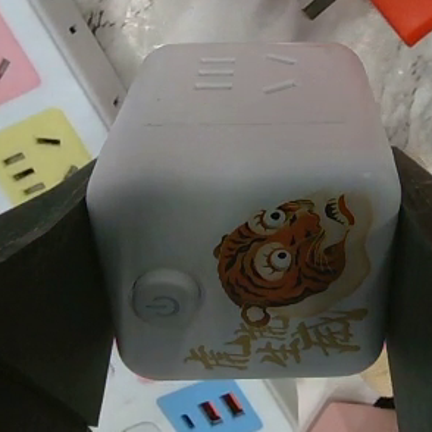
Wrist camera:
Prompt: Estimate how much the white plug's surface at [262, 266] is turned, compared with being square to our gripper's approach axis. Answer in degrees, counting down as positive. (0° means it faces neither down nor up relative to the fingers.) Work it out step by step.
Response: Normal (right, down, forward): x=-0.06, y=0.60, z=-0.80
Fingers: x=0.06, y=-0.89, z=0.45
Result: -26

